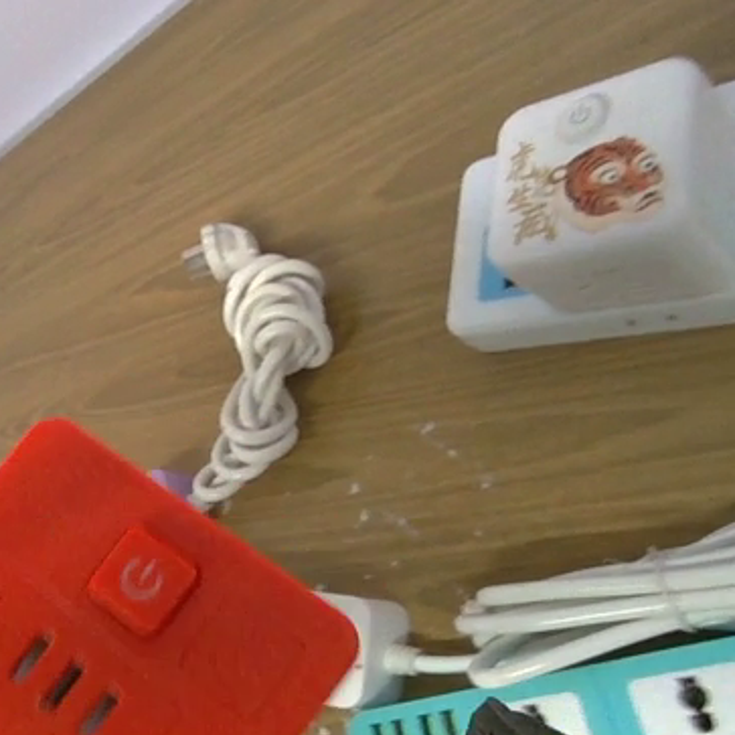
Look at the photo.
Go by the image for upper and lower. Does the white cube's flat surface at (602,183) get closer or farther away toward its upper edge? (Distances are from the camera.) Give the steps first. Normal (right, down, forward): [-0.54, -0.26, -0.80]
Result: Farther away
